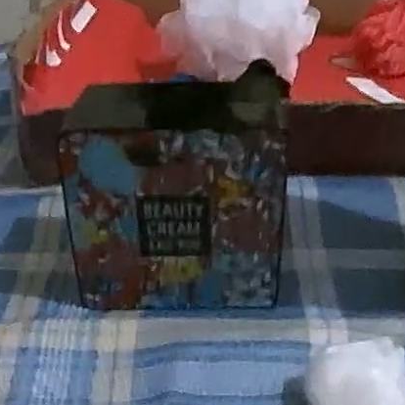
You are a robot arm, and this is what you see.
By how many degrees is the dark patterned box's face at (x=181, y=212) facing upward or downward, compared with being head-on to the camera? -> downward by 31°
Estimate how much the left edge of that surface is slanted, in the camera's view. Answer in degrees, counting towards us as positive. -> -3
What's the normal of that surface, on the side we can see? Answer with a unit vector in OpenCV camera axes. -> (-0.02, 0.50, -0.87)
